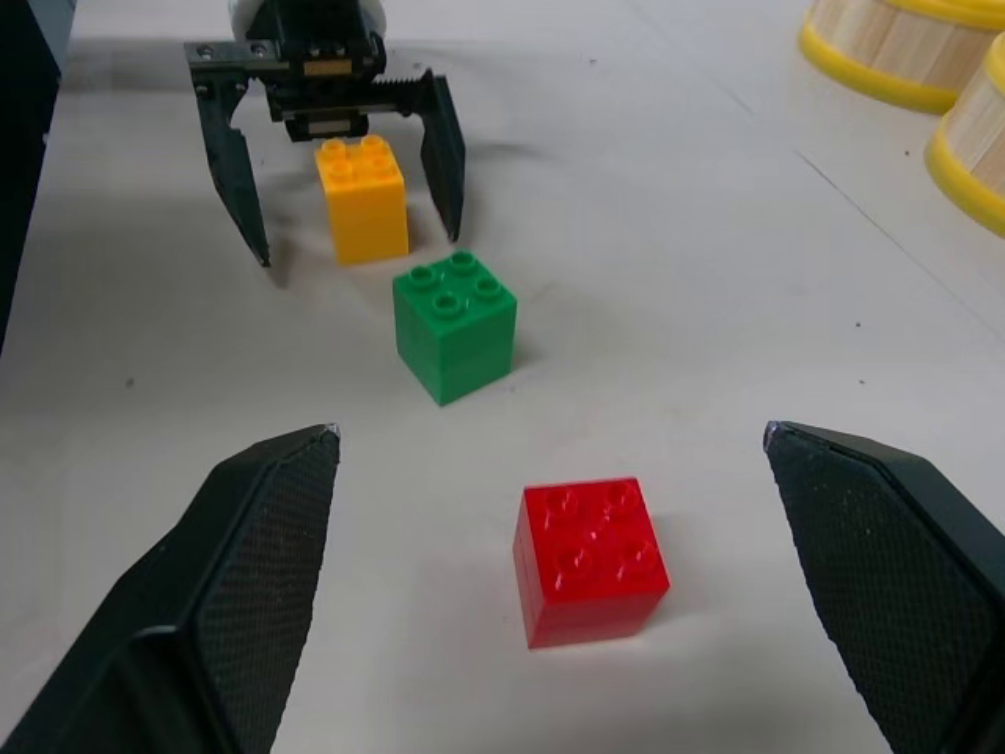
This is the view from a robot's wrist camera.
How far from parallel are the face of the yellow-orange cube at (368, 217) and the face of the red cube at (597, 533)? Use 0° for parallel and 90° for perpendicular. 83°
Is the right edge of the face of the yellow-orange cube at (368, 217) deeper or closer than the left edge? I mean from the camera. deeper
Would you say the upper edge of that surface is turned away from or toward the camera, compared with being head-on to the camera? toward
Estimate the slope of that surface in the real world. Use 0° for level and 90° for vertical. 90°
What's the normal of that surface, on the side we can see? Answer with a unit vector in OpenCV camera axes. (0.36, 0.73, -0.58)
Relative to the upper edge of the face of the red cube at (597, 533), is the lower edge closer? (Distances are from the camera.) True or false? true
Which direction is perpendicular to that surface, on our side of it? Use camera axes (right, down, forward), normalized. (-0.01, -0.71, -0.71)
